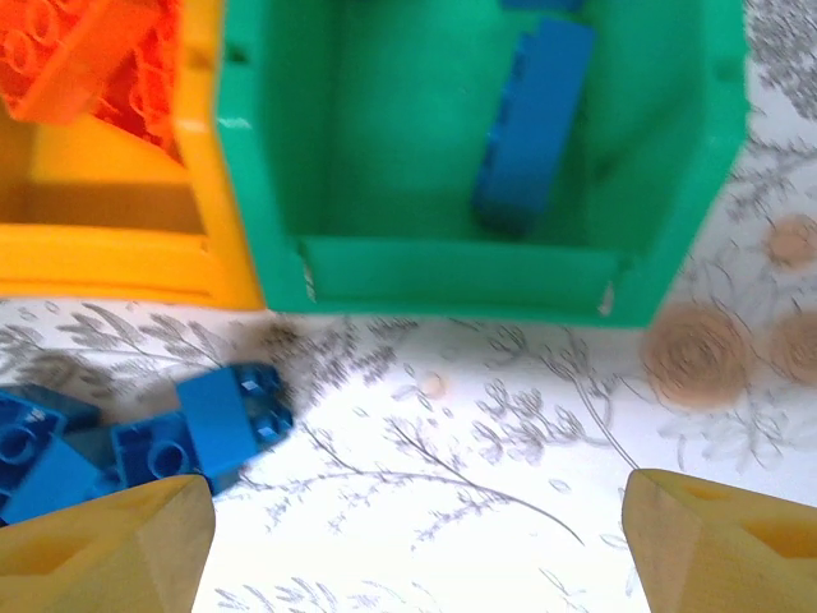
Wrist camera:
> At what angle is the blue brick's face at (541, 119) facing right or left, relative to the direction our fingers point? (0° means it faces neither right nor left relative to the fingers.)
left by 4°
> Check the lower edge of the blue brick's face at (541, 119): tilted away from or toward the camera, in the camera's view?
toward the camera
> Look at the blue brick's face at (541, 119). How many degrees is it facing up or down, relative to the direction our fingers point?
up by 30°
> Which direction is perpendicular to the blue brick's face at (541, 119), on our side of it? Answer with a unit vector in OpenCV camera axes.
x=-0.07, y=-0.08, z=-0.99
